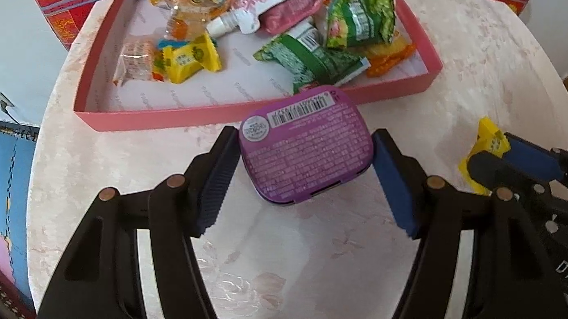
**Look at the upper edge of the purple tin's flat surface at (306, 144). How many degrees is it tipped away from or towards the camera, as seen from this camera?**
15 deg away from the camera

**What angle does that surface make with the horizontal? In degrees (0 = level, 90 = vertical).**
7 deg

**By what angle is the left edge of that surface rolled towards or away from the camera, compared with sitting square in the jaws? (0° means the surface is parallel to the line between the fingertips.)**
2 deg away from the camera

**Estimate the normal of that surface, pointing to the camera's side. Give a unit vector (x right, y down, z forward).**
x=-0.09, y=-0.20, z=-0.98

